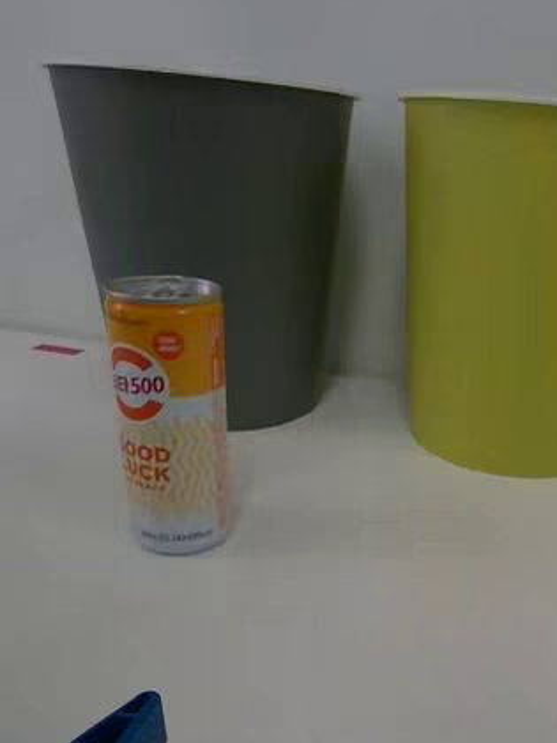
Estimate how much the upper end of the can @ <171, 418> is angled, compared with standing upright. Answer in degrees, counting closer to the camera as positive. -1
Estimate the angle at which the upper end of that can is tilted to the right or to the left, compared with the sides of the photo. left by 4 degrees
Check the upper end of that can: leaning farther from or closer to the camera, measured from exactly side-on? closer
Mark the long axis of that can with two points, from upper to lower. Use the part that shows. <163, 275> and <180, 554>
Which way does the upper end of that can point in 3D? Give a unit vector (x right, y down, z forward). [0.03, -0.96, -0.29]
